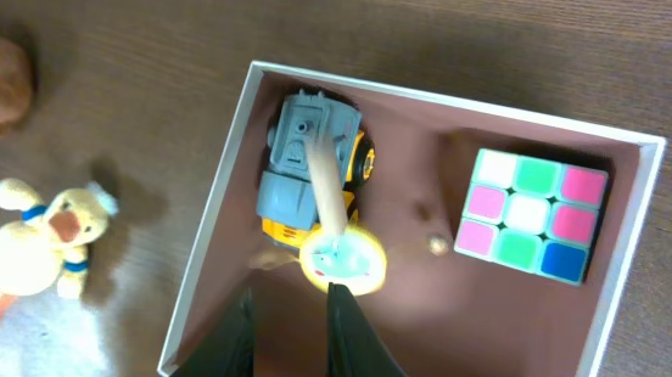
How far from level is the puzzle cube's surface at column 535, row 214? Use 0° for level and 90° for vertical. 1°
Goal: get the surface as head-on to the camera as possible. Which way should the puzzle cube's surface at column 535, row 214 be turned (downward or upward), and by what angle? Turn it down by 1°
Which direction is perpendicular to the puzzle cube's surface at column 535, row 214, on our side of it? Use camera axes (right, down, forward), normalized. (-0.28, -0.07, -0.96)
